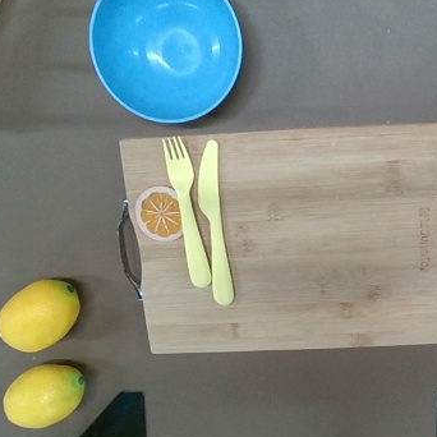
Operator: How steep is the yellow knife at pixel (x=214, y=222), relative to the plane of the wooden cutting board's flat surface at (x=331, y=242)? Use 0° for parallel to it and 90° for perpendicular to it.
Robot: 1 deg
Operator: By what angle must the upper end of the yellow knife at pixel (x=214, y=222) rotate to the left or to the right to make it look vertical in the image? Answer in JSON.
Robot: {"turn": "right", "degrees": 7}
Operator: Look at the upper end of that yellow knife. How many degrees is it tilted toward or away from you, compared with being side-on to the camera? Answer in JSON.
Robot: {"direction": "toward", "degrees": 13}
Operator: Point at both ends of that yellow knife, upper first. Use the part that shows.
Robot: (x=204, y=140) and (x=225, y=305)
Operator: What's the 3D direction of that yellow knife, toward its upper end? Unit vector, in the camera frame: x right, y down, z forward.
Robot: [-0.12, -0.97, -0.22]
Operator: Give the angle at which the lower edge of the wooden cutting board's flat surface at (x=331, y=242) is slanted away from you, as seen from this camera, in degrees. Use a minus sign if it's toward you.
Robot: 17
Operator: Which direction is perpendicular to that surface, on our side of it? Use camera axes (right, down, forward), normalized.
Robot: [-0.22, 0.25, -0.94]
